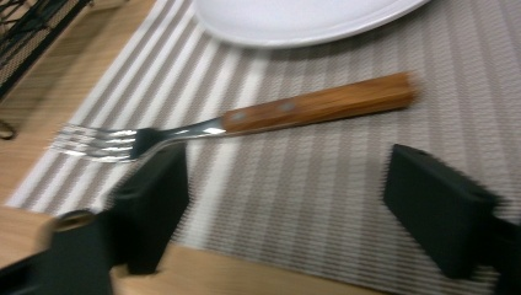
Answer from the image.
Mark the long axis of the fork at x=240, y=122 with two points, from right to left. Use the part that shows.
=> x=414, y=87 and x=53, y=159
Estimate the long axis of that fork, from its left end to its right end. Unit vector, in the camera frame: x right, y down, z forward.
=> x=0.94, y=-0.15, z=-0.32
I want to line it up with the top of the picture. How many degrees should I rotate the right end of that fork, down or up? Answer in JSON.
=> {"turn": "down", "degrees": 11}
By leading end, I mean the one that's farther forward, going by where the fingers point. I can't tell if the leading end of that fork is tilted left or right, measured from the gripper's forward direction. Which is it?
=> Left
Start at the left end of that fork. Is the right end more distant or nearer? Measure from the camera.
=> Nearer
